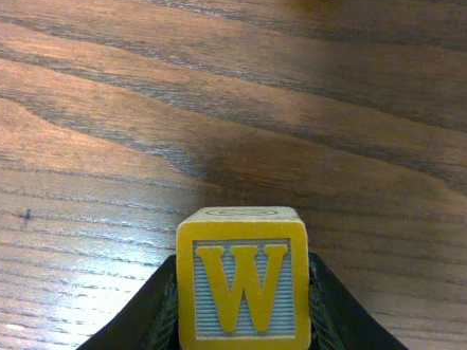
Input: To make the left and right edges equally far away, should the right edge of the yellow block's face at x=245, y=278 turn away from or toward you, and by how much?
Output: 0 deg
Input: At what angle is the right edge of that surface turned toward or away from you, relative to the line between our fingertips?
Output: 1 deg toward
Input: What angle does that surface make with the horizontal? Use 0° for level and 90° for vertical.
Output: 3 deg
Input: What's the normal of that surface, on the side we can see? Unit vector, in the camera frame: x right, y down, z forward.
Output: (-0.04, -0.04, -1.00)
